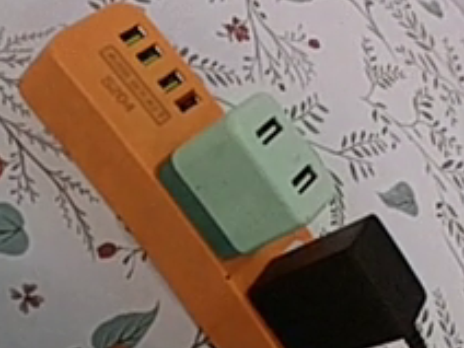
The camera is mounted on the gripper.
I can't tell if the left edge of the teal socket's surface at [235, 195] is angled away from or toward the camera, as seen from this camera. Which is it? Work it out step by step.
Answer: Normal (right, down, forward): [-0.53, 0.48, -0.70]
Result: Away from the camera
